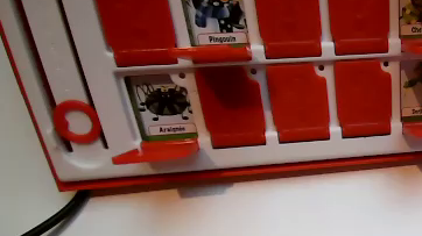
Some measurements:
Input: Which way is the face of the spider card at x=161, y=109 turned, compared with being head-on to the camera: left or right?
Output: left
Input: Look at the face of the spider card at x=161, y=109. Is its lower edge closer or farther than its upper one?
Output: farther
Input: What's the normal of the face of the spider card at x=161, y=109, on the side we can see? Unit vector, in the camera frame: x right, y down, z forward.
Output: [-0.23, 0.24, -0.94]
